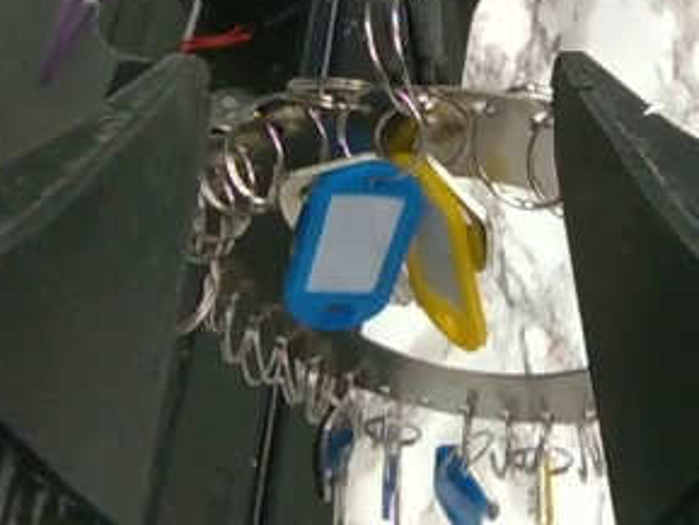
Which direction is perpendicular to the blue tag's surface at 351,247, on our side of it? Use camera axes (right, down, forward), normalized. [0.09, 0.65, -0.75]
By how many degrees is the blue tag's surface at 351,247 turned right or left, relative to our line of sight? 7 degrees right
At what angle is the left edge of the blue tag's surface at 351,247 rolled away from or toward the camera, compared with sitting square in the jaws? 8 degrees toward the camera
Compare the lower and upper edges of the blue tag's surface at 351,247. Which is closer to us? the upper edge
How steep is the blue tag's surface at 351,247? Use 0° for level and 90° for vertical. 71 degrees
